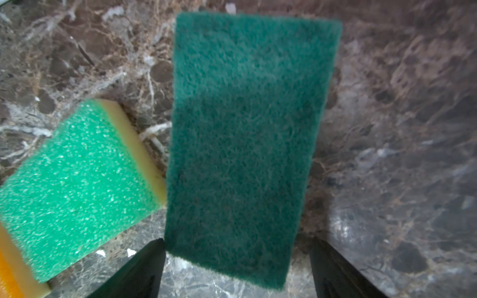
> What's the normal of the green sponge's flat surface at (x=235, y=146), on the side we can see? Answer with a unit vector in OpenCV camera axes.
[-0.18, 0.12, -0.98]
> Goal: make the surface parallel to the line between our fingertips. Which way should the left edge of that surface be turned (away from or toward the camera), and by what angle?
turn it toward the camera by 12 degrees
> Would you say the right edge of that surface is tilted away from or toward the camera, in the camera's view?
toward the camera
